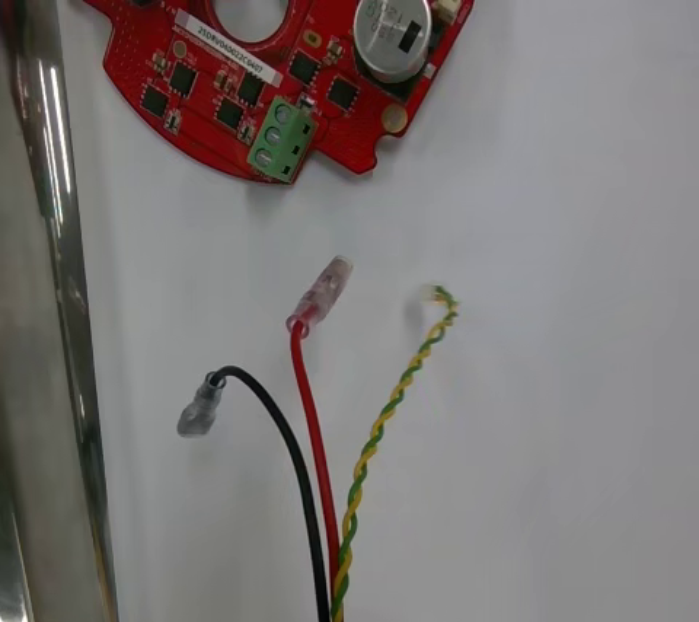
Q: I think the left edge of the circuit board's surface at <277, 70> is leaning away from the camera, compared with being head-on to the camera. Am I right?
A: yes
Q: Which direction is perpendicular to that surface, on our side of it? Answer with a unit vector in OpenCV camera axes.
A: x=-0.12, y=0.18, z=-0.98
